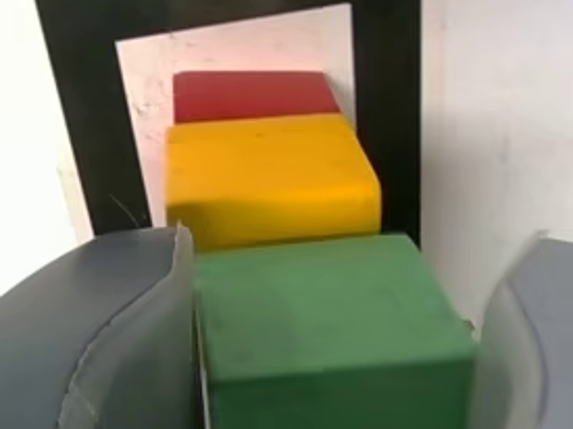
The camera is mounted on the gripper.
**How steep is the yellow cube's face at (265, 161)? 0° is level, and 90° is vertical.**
90 degrees

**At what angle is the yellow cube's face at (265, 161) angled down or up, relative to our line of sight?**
up by 66 degrees

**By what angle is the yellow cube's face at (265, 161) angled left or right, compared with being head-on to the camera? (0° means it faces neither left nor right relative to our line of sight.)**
left by 4 degrees

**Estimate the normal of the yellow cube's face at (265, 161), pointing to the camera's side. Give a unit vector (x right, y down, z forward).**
x=-0.01, y=-0.88, z=-0.47

